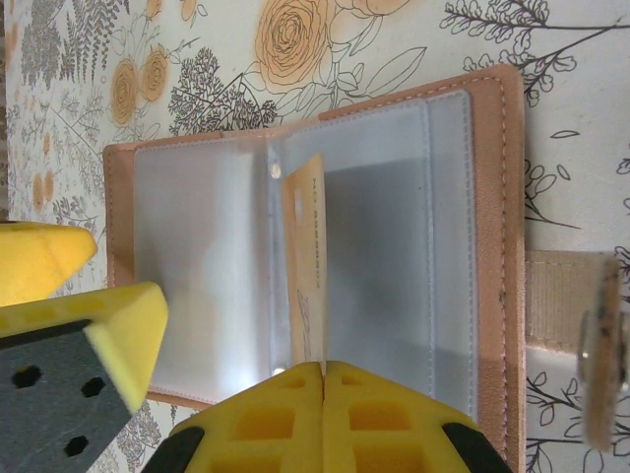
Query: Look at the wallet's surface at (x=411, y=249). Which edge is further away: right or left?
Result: left
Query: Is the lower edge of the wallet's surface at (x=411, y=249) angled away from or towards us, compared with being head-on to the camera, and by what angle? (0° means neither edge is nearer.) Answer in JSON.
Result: {"direction": "away", "degrees": 4}
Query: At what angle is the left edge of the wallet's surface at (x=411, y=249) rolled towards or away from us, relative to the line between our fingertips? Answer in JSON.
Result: {"direction": "away", "degrees": 41}
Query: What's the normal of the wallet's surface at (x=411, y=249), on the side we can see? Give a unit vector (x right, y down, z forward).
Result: x=-0.66, y=0.03, z=-0.75
